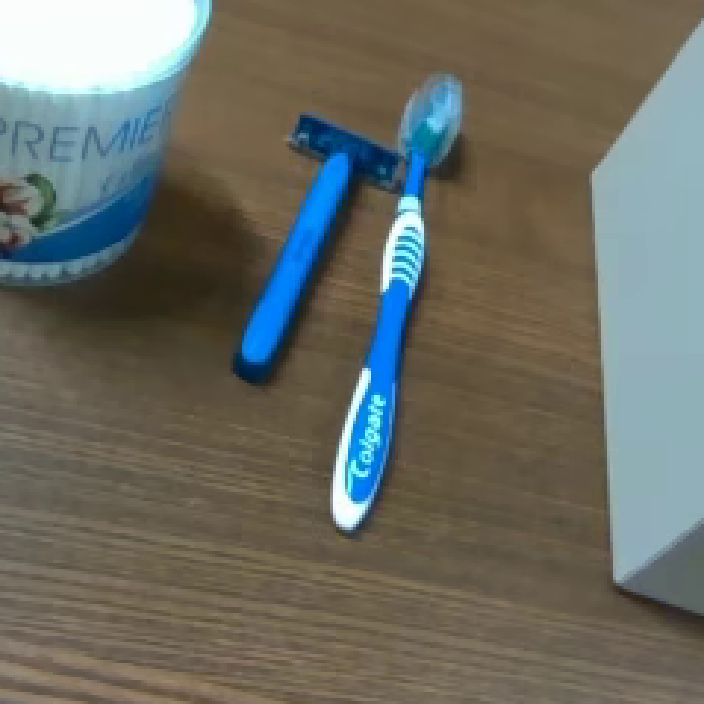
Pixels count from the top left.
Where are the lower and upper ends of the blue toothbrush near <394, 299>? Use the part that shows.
<350, 533> and <437, 72>
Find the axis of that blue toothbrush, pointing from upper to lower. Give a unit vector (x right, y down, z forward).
[-0.17, 0.77, -0.61]
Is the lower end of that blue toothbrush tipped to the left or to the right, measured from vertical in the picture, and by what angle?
11 degrees to the left
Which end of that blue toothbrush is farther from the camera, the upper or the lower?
The upper end
